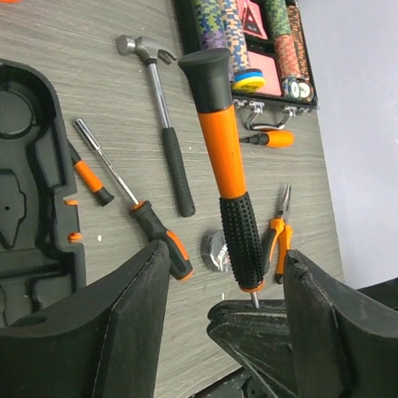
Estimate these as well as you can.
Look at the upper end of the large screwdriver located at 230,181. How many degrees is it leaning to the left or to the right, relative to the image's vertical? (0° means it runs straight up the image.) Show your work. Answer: Ends: upper 204,50; lower 255,307
Result: to the left by 11°
